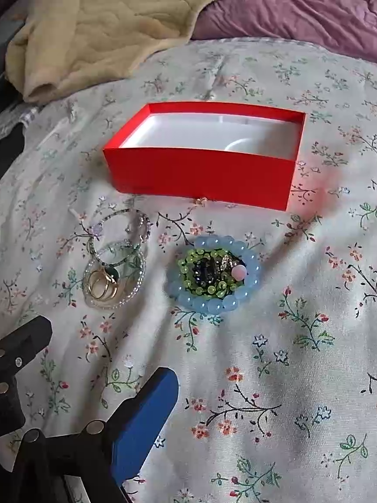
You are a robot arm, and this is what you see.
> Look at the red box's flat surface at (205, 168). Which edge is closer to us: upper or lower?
the upper edge
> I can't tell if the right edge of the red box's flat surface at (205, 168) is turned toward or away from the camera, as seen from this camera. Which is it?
toward the camera
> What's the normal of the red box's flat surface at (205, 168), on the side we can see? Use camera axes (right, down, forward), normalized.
x=-0.31, y=0.80, z=-0.51
